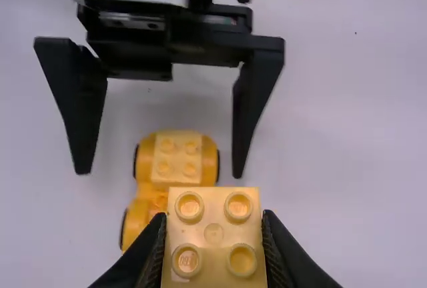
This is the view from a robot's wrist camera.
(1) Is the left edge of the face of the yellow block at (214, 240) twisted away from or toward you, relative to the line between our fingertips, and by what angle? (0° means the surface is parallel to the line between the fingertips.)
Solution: 1° toward me
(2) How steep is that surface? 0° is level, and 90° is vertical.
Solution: 9°
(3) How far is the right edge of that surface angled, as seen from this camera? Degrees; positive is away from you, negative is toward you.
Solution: 0
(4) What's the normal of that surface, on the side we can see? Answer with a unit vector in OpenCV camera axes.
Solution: x=0.00, y=-0.41, z=-0.91
